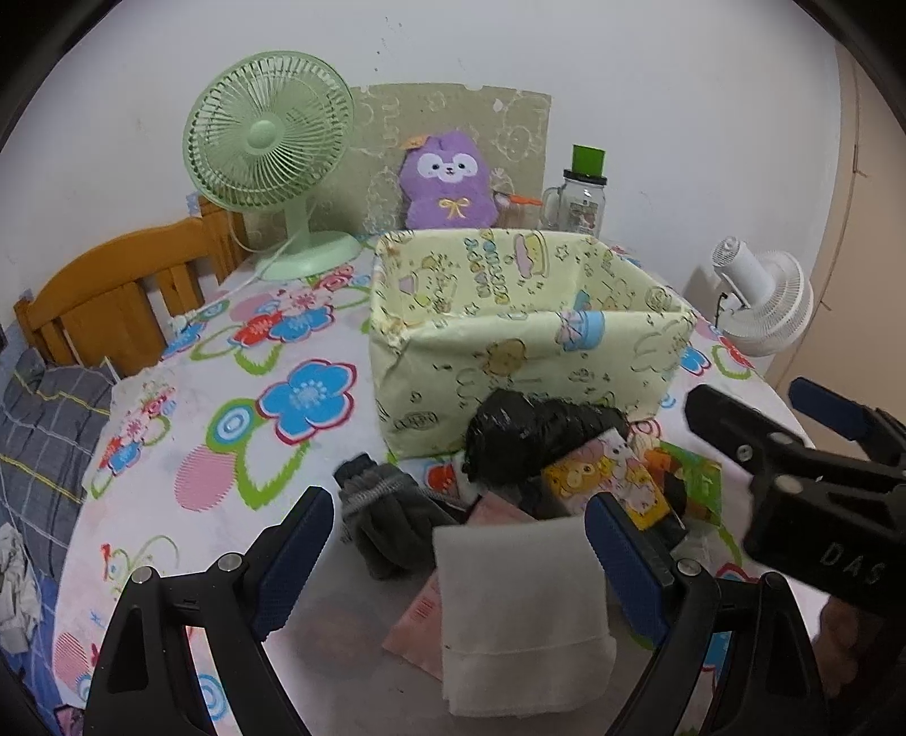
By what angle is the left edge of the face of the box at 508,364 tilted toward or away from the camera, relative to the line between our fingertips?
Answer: toward by 10°
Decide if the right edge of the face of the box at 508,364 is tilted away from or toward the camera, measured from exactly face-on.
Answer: away
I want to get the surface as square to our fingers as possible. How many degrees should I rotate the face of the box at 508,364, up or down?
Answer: turn it up by 30°
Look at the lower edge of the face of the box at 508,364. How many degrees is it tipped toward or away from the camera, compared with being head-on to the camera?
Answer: away by 42°
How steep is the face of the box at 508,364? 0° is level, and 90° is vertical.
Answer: 88°
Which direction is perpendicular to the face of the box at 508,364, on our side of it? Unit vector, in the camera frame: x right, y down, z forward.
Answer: (0.18, 0.64, -0.74)
